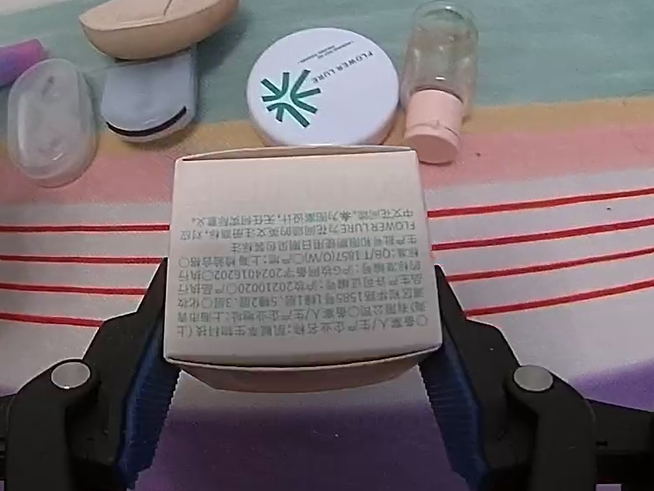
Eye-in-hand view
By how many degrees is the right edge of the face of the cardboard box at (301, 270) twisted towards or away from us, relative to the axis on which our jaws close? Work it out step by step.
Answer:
Normal (right, down, forward): (0.02, -0.34, -0.94)
Line between the fingertips: (1.00, 0.00, 0.06)
Result: 2° towards us.
